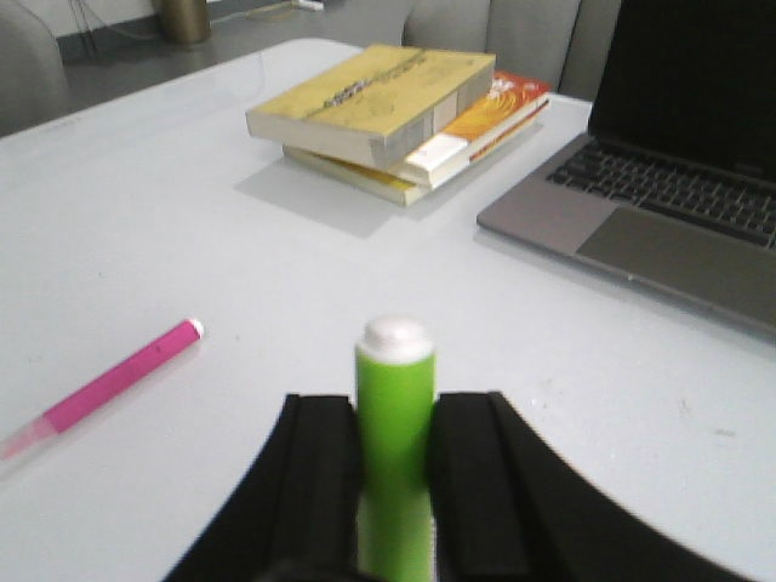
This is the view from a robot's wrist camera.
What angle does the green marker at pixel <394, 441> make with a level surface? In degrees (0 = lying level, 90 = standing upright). 69°
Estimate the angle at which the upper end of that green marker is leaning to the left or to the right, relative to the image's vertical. right by 1°
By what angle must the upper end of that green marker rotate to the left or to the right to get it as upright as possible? turn it left by 1°
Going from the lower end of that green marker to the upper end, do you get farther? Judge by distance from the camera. no
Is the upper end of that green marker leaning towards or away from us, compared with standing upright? away
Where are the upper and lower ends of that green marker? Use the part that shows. <396, 317> and <392, 581>
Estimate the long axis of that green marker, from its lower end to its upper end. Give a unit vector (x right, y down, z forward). x=0.01, y=-0.95, z=-0.32
